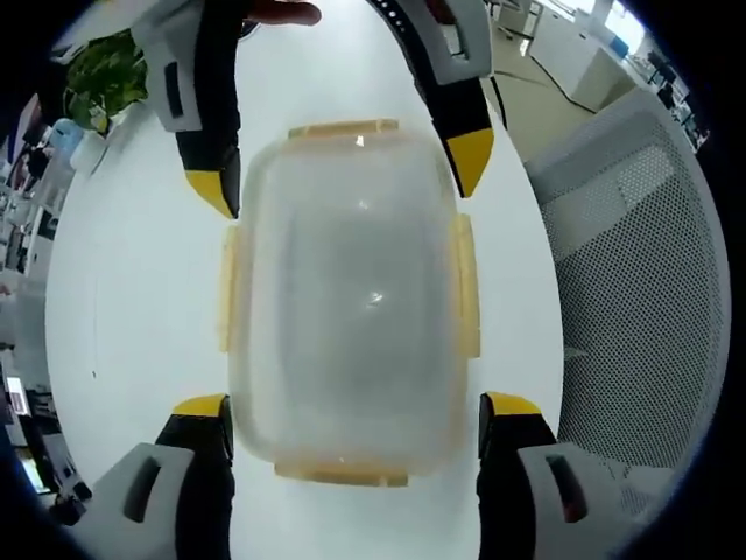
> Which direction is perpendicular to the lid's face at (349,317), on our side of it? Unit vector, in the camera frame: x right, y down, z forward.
(-0.04, -0.19, -0.98)
